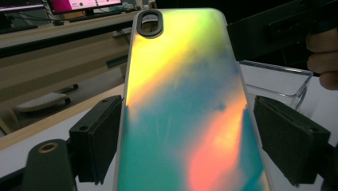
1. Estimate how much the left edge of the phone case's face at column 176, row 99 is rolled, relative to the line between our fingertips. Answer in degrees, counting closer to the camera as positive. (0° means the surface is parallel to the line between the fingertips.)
1
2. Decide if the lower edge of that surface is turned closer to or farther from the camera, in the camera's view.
Closer to the camera.
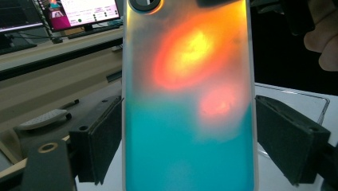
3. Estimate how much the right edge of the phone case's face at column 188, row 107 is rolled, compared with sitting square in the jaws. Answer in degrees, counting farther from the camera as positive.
-1
